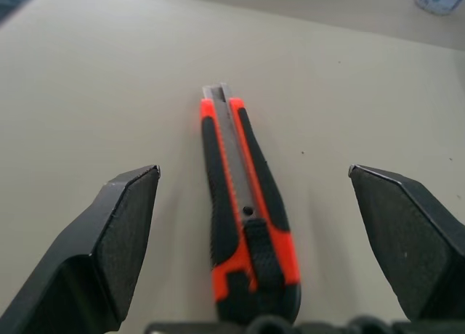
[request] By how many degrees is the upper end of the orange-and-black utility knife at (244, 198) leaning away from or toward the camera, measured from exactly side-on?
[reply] 34 deg away
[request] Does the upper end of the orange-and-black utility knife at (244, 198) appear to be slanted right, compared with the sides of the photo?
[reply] No
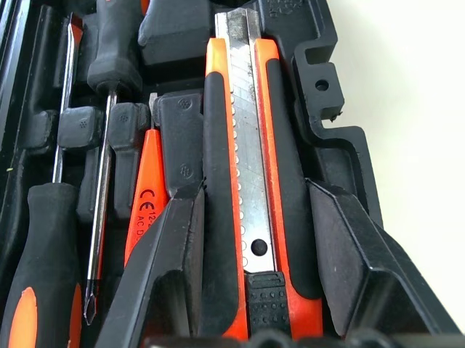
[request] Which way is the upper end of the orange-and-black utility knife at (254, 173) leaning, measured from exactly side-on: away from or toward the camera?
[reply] Away
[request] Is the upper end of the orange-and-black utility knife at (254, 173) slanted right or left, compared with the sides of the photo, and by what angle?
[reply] 5 deg left
